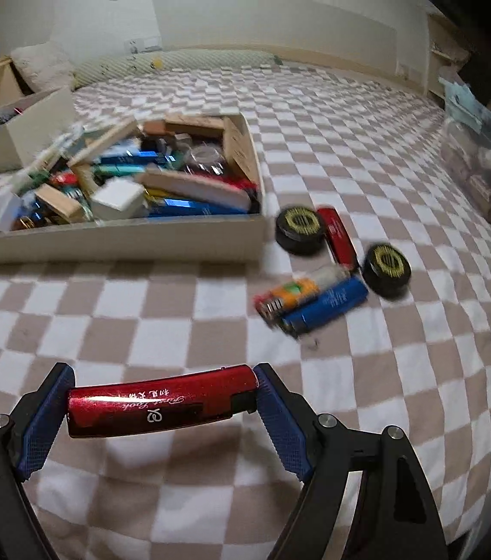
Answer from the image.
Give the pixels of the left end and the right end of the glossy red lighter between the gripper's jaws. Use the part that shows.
(66, 418) and (258, 381)
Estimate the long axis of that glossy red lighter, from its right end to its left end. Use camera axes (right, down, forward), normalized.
(-0.87, 0.11, -0.48)
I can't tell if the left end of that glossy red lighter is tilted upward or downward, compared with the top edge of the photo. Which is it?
down
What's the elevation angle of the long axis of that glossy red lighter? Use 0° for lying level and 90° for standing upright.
13°
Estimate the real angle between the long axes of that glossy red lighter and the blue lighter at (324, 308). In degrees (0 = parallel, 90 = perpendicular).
18°
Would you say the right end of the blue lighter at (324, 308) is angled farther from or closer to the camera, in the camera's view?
farther
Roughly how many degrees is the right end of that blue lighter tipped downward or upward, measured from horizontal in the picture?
up by 31°
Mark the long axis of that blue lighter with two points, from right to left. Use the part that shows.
(364, 284) and (283, 332)
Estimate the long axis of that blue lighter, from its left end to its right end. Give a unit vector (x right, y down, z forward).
(0.86, -0.38, 0.33)
